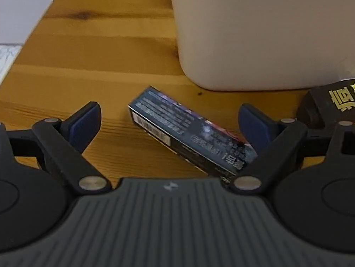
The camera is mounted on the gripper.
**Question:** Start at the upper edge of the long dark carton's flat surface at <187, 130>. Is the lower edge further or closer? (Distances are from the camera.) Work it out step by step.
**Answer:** Normal (right, down, forward): (-0.06, -0.44, -0.89)
Result: closer

